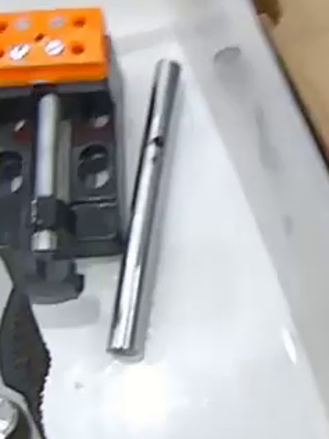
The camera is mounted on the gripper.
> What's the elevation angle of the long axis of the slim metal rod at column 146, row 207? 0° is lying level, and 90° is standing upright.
3 degrees
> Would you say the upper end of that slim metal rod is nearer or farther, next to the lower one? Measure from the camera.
Farther
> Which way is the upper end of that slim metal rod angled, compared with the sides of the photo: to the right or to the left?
To the right
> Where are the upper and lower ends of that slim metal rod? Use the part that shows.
column 169, row 59 and column 123, row 357
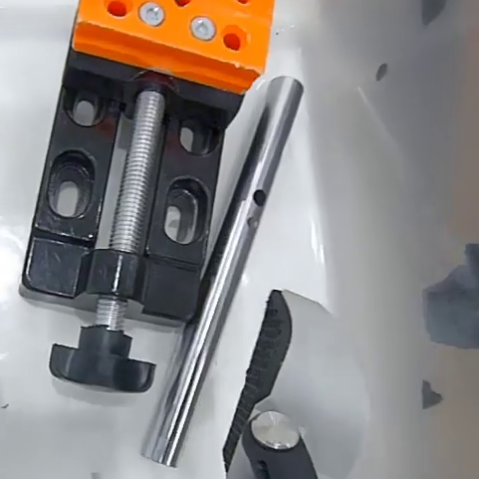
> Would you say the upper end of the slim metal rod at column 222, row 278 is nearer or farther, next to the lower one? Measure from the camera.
Farther
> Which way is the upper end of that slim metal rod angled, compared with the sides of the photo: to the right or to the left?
To the right
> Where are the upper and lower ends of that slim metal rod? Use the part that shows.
column 289, row 77 and column 156, row 462
